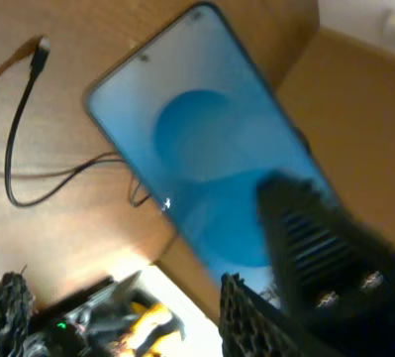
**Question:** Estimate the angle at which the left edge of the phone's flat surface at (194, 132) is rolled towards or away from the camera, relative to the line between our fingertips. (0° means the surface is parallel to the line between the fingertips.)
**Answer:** away from the camera by 8 deg

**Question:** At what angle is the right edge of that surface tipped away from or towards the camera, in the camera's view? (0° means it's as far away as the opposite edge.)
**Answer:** away from the camera by 3 deg

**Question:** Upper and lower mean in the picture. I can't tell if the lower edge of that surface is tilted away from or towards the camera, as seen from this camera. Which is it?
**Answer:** away from the camera

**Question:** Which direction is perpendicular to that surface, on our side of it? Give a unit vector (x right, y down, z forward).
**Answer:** [0.06, 0.33, -0.94]

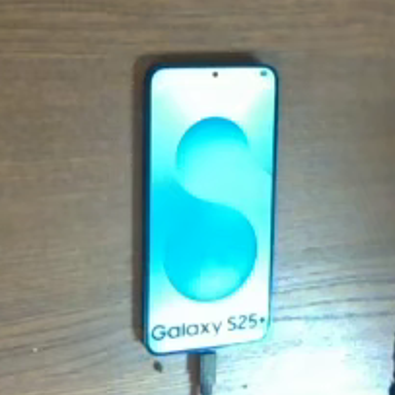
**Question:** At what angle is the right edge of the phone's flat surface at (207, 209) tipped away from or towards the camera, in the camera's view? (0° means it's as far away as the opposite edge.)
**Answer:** away from the camera by 24 deg

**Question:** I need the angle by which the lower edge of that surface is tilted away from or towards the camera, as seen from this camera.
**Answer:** away from the camera by 16 deg

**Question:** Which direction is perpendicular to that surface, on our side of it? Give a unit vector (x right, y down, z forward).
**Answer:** [0.38, 0.24, -0.90]

